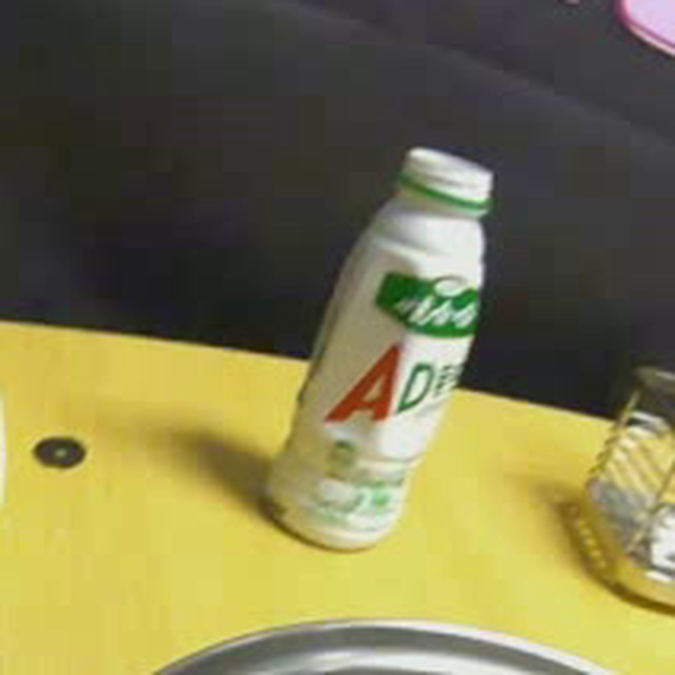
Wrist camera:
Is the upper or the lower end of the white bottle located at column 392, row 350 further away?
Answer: the lower end
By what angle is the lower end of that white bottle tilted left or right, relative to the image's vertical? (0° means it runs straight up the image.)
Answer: left by 19°
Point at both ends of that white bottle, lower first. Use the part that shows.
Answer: column 317, row 543 and column 453, row 156
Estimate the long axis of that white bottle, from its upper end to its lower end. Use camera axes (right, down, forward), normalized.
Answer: x=-0.29, y=0.93, z=0.22
